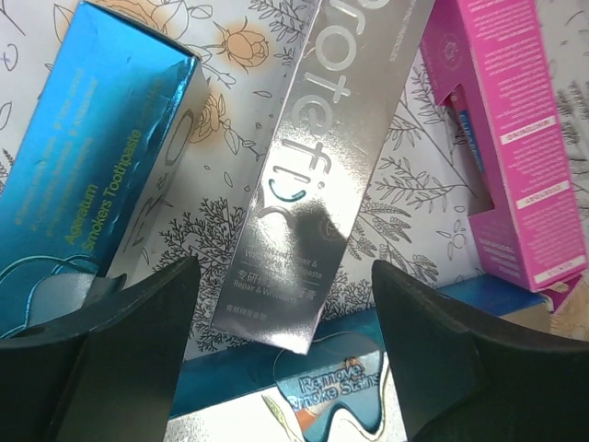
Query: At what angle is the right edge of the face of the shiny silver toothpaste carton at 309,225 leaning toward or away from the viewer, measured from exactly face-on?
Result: 9 deg away
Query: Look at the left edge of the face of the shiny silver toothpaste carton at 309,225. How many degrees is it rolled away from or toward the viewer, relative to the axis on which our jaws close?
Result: 6 deg toward
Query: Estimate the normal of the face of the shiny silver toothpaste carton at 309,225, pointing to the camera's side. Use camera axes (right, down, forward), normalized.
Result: [0.12, 0.08, -0.99]
